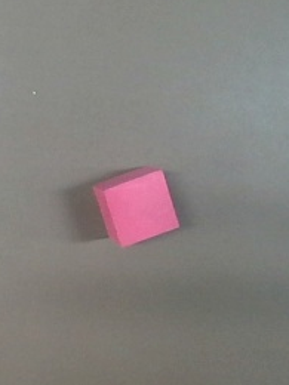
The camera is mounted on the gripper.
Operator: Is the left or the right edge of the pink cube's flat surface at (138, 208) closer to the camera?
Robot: the left edge
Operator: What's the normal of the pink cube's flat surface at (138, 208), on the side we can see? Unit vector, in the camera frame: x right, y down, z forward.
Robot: (0.22, 0.08, -0.97)
